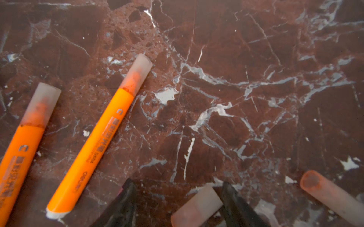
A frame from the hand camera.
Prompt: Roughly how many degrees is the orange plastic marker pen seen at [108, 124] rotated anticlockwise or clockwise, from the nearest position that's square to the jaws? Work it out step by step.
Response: Ends: upper [146, 57]; lower [53, 219]
Axis, lower to upper (right, down, forward): [0.41, -0.87, 0.26]
Fingers: [-0.04, -0.44, 0.90]
Result: Clockwise by 32 degrees

